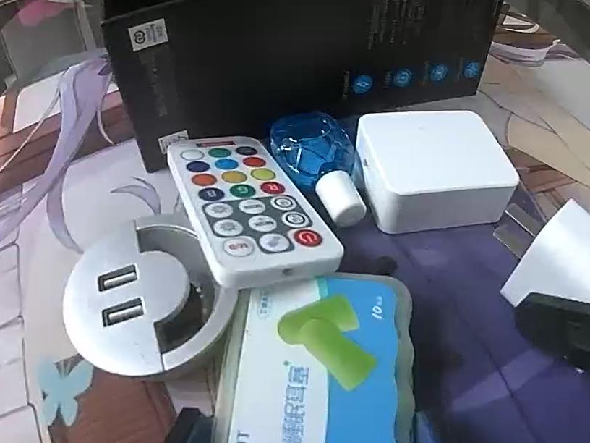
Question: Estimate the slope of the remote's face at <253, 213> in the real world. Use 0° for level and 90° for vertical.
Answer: 16 degrees

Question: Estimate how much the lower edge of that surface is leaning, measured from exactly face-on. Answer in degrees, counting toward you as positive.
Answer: 54

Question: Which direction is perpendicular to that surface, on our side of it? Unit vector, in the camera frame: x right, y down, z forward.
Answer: (0.11, -0.80, -0.59)

